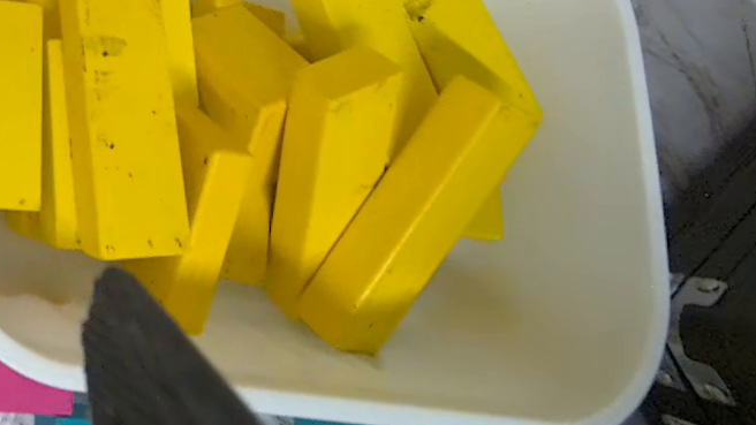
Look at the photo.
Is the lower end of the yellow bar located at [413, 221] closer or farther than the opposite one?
Closer.

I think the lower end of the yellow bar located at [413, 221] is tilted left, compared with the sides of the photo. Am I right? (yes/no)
Yes.

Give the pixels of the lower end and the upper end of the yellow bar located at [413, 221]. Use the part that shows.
[331, 345] and [497, 94]

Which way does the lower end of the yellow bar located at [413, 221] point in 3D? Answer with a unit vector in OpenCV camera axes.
(-0.56, 0.81, -0.18)

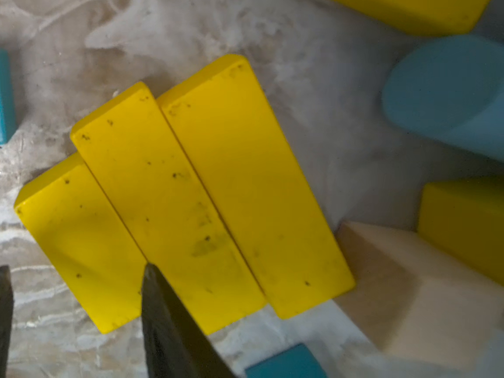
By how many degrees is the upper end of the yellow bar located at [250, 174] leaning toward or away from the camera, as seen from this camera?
Toward by 38 deg.

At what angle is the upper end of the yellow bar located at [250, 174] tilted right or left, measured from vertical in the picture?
Left by 26 deg.

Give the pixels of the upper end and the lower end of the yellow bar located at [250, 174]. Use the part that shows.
[199, 69] and [318, 312]

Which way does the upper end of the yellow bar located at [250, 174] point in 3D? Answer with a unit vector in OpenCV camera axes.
(-0.32, -0.75, -0.58)

